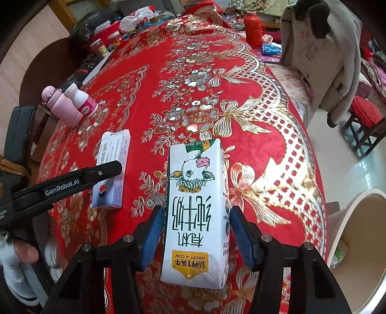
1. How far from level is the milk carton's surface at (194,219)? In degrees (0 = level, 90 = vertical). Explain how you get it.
Normal (right, down, forward): x=-0.26, y=-0.49, z=-0.83
Up: x=-0.28, y=-0.46, z=-0.84
Result: 2 degrees
